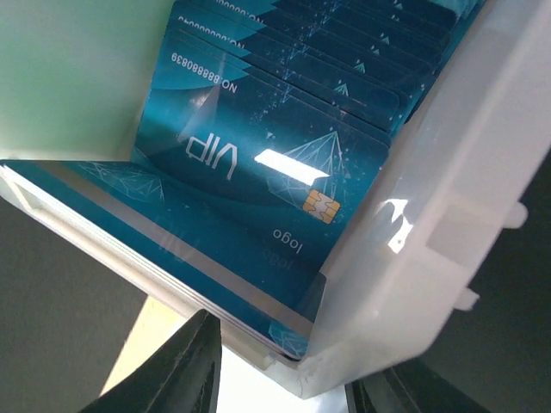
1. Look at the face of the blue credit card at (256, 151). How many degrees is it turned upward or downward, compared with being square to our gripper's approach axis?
22 deg upward
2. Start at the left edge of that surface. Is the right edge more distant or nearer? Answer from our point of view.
Nearer
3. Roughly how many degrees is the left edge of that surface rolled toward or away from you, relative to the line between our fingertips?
16 deg away from me
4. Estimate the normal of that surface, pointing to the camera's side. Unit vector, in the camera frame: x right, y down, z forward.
x=-0.29, y=0.06, z=-0.96
